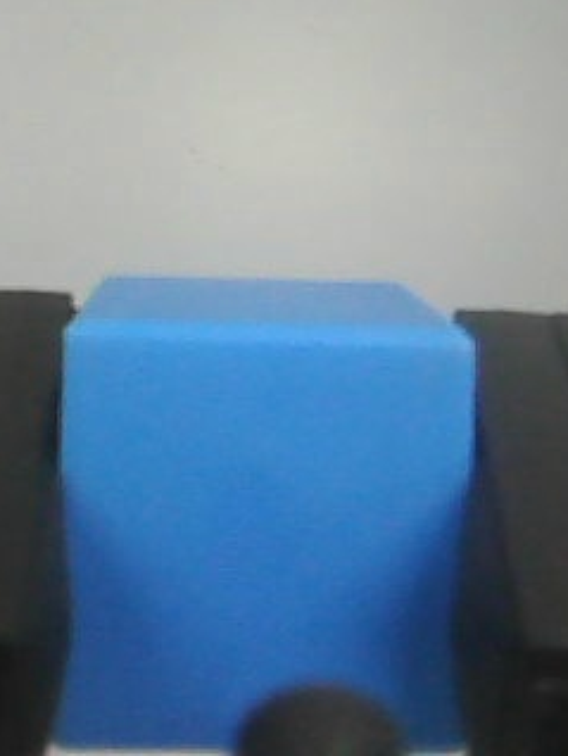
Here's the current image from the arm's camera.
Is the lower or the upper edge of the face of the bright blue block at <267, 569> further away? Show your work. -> Normal (right, down, forward): x=0.02, y=0.32, z=-0.95
Result: The lower edge
